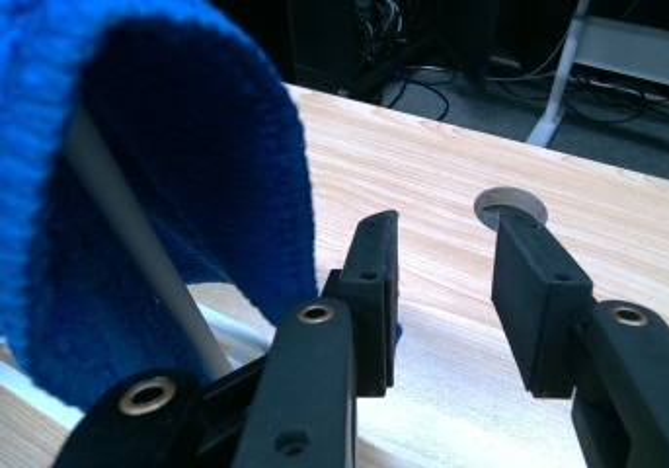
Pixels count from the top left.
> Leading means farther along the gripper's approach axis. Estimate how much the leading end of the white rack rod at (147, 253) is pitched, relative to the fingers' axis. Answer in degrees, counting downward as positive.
64
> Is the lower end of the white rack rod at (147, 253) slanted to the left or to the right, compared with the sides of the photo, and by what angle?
right by 33°
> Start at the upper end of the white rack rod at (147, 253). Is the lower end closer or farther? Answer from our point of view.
farther
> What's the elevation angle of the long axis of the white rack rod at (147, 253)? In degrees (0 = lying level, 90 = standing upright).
89°
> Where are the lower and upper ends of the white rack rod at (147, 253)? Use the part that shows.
(225, 375) and (55, 110)
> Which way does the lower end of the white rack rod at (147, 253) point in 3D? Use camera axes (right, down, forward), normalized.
[0.13, 0.71, 0.69]
